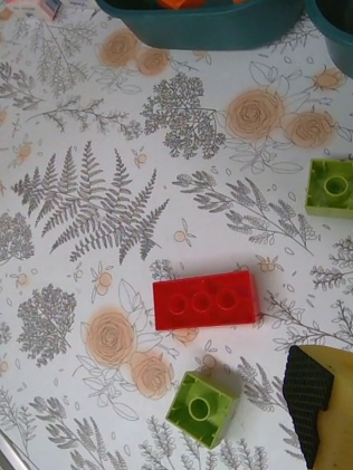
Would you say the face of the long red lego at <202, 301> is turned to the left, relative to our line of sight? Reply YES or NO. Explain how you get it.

Normal (right, down, forward): [-0.32, -0.25, -0.91]
Result: YES

